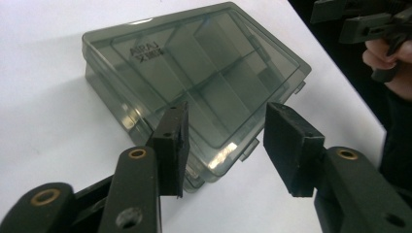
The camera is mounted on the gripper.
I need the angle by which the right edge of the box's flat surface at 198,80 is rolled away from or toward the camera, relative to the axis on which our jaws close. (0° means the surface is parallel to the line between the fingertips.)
30 degrees away from the camera.
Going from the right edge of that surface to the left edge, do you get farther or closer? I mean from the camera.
Closer.
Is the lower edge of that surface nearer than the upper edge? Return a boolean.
True
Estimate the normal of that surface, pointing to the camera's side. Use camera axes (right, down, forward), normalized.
(0.50, -0.39, -0.77)
